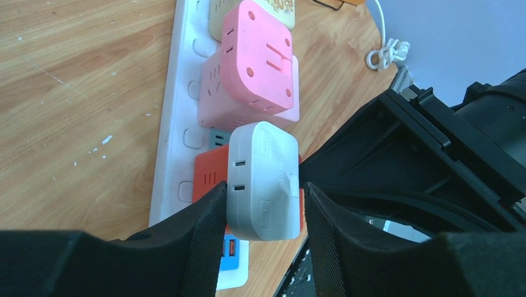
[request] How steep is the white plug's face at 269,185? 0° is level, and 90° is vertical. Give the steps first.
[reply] Normal (right, down, forward): [0.75, -0.15, -0.65]
Up: [0.64, -0.20, -0.75]
Result: 9 degrees
